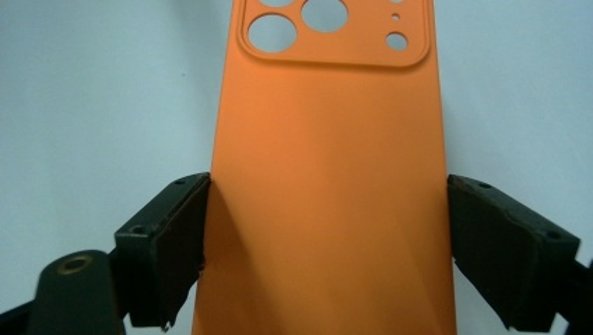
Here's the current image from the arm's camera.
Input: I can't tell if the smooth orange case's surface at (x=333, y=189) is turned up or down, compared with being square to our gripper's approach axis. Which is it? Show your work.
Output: Normal (right, down, forward): (0.01, -0.21, -0.98)
Fingers: (0.00, -0.31, 0.95)
Result: Up.
